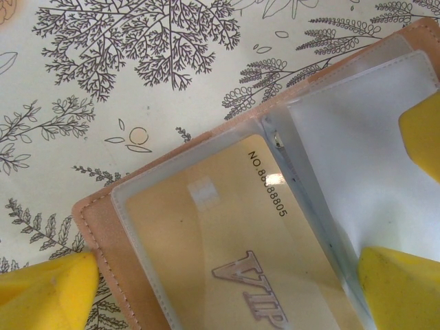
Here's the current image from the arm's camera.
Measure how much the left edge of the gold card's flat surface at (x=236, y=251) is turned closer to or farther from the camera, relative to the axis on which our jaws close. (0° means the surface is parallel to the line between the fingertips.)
0 deg

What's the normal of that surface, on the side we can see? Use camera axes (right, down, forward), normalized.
(-0.03, -0.09, -1.00)

